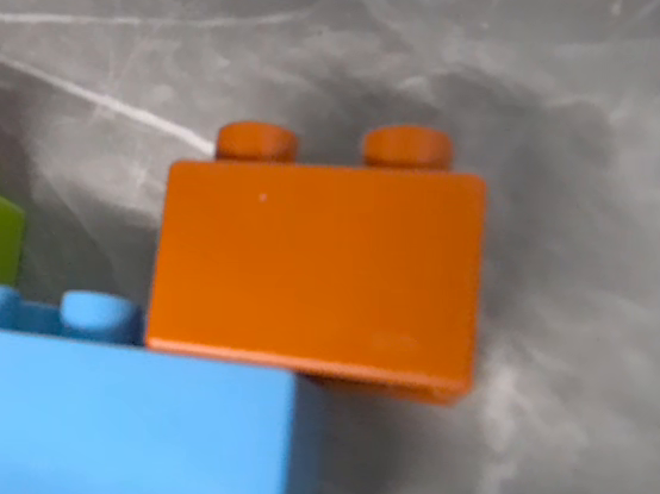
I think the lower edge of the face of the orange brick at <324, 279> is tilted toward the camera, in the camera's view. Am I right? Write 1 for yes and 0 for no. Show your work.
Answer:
Normal (right, down, forward): x=-0.04, y=-0.23, z=-0.97
Result: 1
